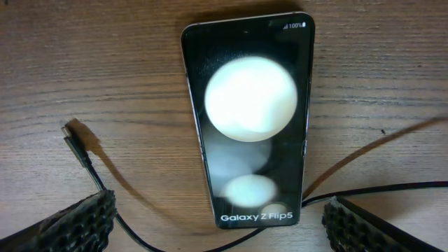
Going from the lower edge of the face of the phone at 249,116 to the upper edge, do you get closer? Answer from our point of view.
yep
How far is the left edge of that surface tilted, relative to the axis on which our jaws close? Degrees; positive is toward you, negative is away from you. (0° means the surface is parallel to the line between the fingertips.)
-1
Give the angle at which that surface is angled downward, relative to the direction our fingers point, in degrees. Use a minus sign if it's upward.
4
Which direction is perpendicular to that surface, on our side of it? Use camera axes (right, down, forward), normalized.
x=-0.03, y=0.49, z=-0.87
